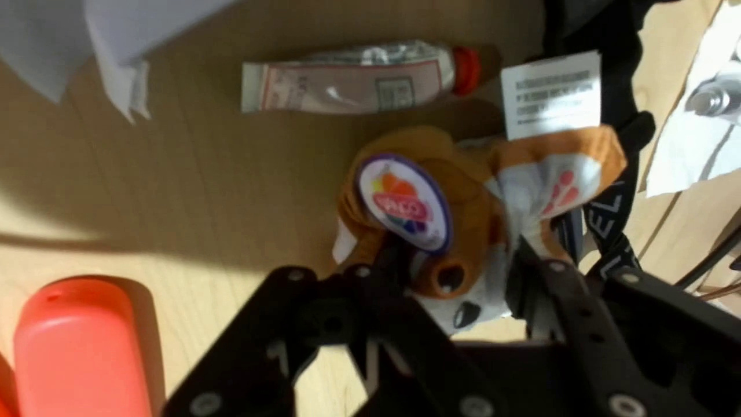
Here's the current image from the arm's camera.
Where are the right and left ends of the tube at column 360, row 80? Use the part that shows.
column 483, row 65 and column 238, row 95

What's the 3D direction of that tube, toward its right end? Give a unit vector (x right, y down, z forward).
(0.92, -0.21, 0.32)

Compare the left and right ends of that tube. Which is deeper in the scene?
Right

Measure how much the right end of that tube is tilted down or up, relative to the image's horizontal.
Up by 7 deg

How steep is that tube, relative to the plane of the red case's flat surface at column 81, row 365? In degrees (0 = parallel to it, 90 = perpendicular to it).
1 deg

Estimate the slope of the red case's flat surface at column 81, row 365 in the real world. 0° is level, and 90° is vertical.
2 deg

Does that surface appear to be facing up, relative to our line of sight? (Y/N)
N

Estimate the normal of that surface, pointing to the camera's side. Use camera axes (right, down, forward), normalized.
(0.40, 0.51, -0.76)

